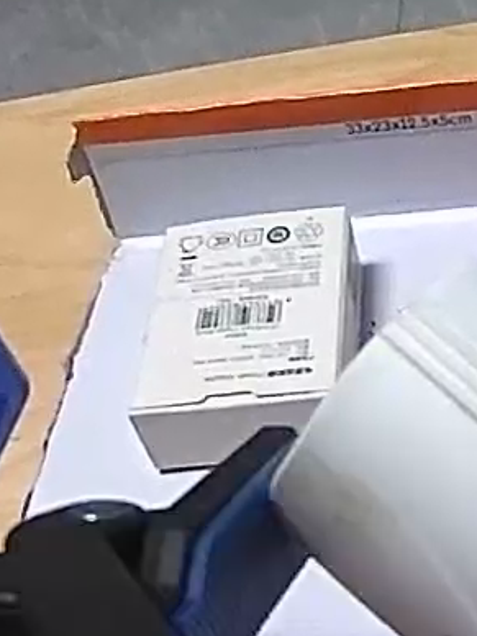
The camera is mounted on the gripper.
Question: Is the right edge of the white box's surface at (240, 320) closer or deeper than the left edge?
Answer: Closer

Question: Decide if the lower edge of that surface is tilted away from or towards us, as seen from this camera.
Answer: Towards

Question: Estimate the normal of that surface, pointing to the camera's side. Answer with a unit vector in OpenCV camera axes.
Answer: [-0.27, -0.69, -0.67]

